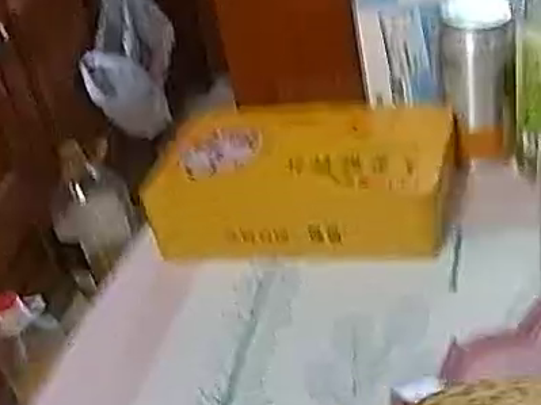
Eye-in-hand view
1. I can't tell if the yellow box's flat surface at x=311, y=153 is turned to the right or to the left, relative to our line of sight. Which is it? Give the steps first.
Normal (right, down, forward): (-0.20, -0.80, -0.57)
Result: To the left
